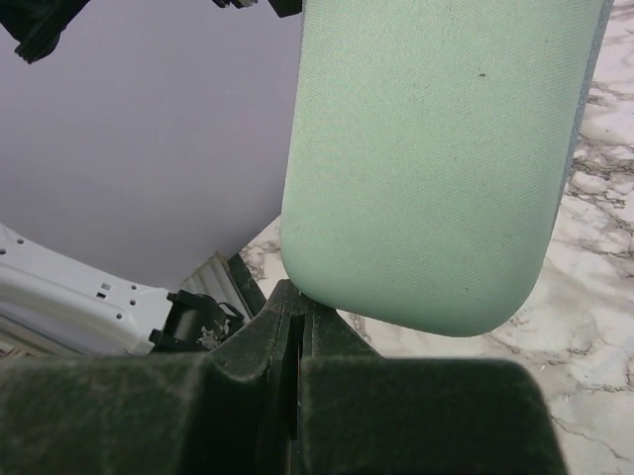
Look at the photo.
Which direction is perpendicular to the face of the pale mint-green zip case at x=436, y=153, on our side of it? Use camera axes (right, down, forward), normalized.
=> (-0.25, 0.13, -0.96)
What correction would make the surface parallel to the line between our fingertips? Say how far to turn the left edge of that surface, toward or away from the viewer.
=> Turn it toward the viewer by 14°
